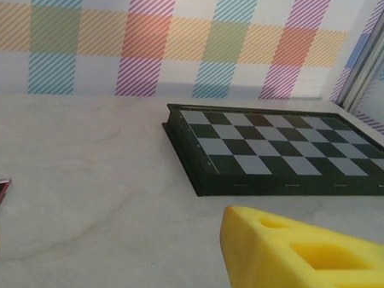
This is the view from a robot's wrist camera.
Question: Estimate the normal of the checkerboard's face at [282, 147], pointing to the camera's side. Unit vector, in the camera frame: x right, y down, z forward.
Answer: x=0.27, y=-0.80, z=-0.54

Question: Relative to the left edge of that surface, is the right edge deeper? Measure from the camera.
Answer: yes

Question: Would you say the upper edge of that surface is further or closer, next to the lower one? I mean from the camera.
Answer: further

